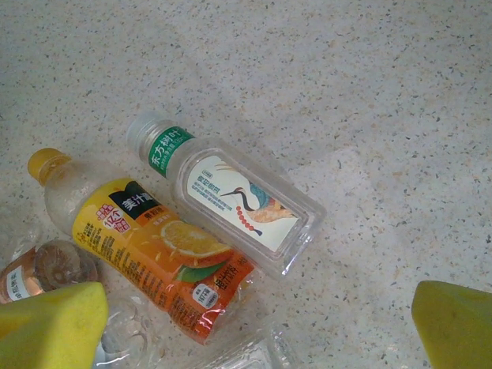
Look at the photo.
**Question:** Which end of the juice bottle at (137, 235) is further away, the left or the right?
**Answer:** left

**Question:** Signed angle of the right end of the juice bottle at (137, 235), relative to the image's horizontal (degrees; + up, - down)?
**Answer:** -38

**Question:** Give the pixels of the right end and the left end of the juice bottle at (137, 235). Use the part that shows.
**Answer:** (229, 307) and (34, 153)

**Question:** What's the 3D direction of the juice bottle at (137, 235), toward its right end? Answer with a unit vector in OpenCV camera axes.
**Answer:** x=0.81, y=0.52, z=-0.27

